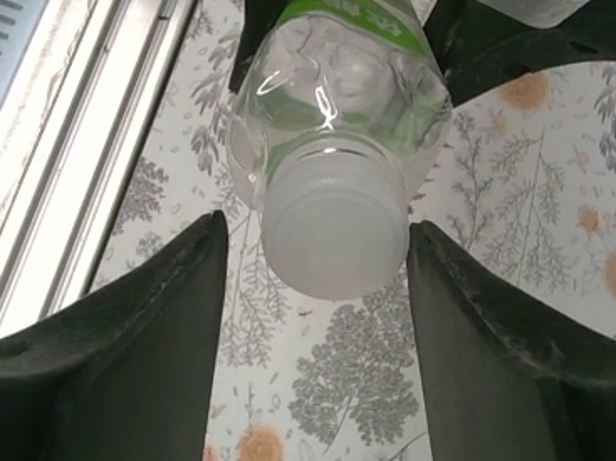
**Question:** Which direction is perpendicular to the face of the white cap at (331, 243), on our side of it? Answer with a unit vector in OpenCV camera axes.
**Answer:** [-0.02, 0.52, -0.85]

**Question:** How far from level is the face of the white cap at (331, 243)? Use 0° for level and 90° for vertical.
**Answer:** 38°.

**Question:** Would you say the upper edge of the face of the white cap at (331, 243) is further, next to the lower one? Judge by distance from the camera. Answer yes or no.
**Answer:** No.

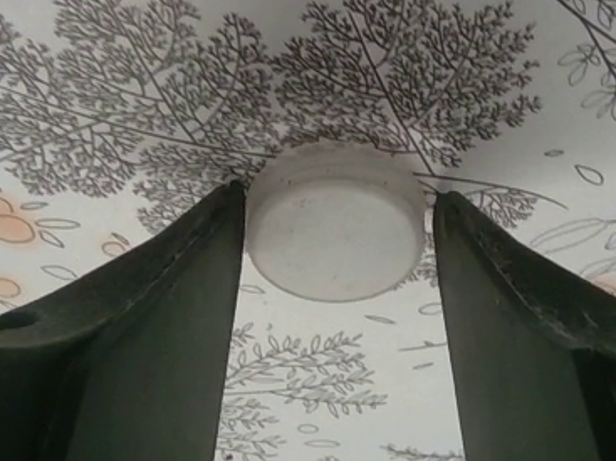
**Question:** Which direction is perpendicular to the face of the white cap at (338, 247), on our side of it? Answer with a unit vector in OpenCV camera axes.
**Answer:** [-0.04, 0.70, -0.71]

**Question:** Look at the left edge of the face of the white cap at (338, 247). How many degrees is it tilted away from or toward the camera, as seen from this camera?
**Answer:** Away by 1°.

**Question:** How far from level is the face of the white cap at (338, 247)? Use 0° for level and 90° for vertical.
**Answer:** 3°.

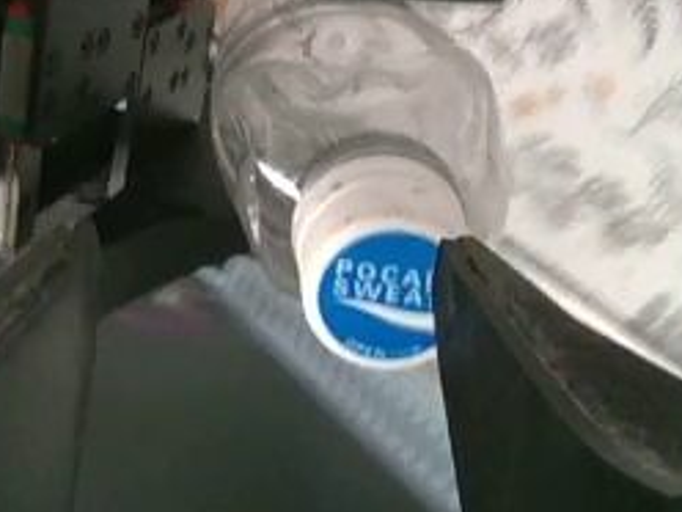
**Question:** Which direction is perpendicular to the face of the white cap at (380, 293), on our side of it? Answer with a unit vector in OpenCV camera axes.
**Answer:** [0.00, 0.41, -0.91]

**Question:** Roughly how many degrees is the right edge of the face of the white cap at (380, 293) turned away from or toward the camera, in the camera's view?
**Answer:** Away by 2°.

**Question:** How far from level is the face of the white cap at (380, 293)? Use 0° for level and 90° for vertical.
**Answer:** 45°.

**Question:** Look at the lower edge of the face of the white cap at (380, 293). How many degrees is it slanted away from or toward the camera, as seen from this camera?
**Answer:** Away by 26°.

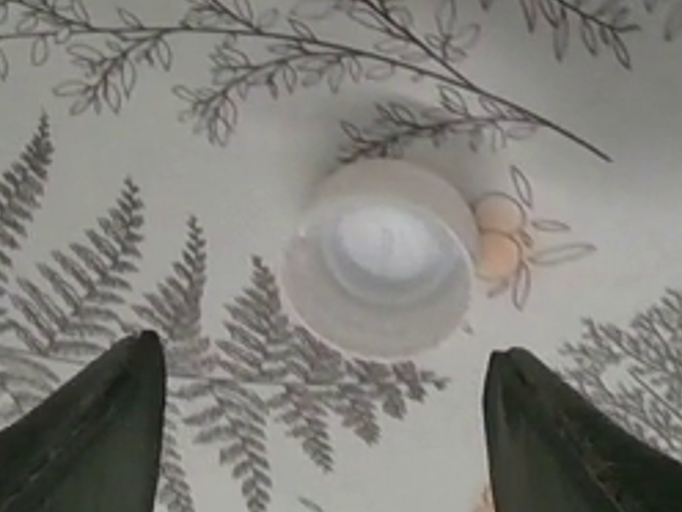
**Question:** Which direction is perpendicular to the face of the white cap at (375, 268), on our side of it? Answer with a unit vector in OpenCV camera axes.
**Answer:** [-0.13, 0.44, -0.89]

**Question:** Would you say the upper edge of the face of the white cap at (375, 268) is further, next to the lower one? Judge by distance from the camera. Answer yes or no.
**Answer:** No.

